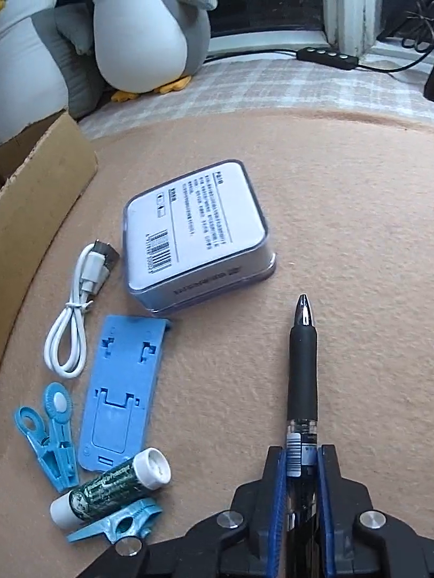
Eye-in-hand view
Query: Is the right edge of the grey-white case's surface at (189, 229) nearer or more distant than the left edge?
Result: Nearer
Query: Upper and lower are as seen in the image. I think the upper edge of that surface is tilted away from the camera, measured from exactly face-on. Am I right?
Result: Yep
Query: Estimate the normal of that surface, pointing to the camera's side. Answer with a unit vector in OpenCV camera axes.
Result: (-0.29, -0.49, -0.82)
